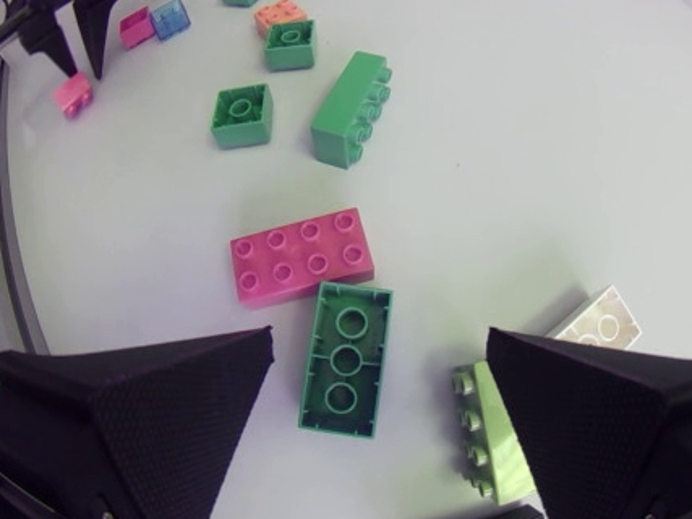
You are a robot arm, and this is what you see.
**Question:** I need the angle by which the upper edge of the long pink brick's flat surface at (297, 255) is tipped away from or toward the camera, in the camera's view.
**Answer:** Away from the camera by 21°

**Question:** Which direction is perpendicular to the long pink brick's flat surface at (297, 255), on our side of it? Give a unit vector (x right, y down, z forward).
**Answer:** x=-0.06, y=-0.34, z=-0.94

